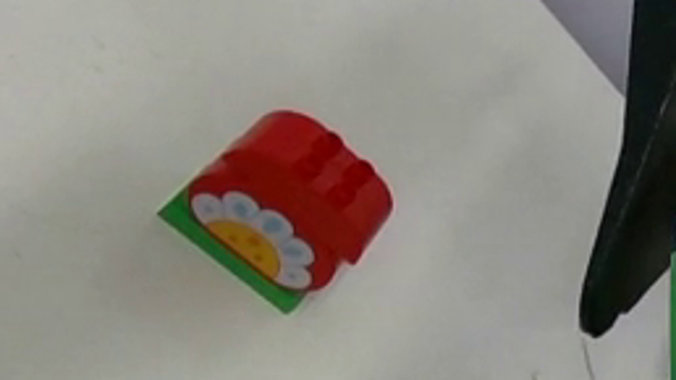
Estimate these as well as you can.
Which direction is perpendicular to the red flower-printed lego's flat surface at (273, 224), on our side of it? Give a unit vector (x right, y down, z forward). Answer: x=-0.40, y=0.55, z=-0.73
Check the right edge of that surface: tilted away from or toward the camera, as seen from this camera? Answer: Toward the camera.
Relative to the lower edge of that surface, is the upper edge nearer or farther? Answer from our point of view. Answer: Nearer.
